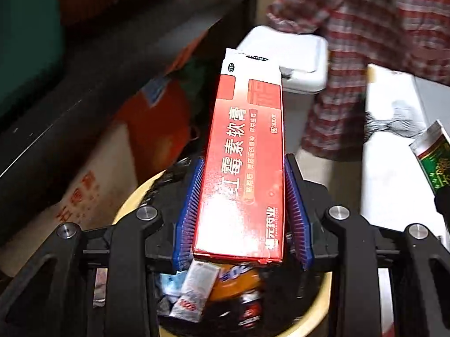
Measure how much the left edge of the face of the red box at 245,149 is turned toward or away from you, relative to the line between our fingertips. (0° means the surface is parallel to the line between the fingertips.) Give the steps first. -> Normal (right, down, forward): [0.11, -0.44, -0.89]
Line between the fingertips: [1.00, 0.01, -0.06]
Result: toward me by 9°
